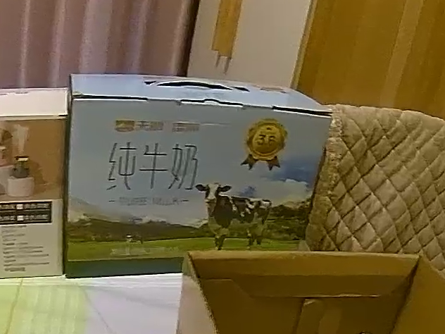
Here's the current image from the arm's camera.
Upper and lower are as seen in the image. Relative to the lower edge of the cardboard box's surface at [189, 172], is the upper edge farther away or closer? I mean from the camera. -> closer
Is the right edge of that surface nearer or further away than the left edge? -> further away
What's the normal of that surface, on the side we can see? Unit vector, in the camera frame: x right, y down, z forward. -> [0.28, 0.34, -0.89]
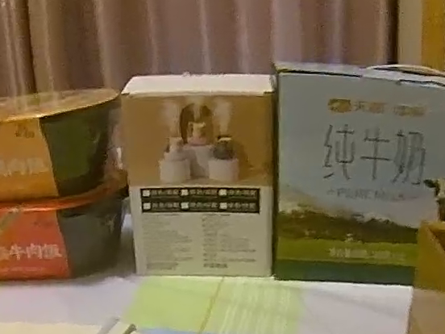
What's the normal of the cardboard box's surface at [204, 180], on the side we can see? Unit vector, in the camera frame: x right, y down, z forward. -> [-0.04, 0.23, -0.97]
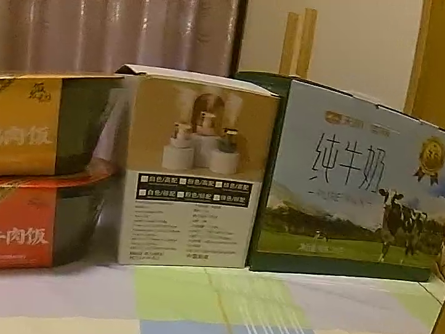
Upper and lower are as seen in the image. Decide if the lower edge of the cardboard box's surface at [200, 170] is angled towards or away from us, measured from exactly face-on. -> away
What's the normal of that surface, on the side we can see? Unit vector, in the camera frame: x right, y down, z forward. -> [0.34, 0.21, -0.92]
